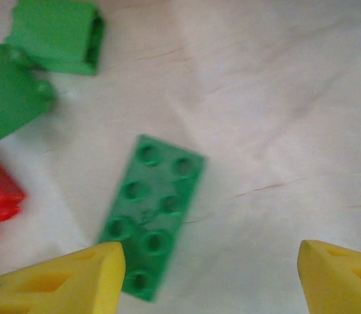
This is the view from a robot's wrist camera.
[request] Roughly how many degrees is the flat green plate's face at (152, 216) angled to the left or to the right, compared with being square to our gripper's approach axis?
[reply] right by 2 degrees
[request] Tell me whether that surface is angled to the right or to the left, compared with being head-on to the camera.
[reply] left
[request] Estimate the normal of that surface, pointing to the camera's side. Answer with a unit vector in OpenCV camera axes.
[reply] x=-0.08, y=-0.13, z=-0.99
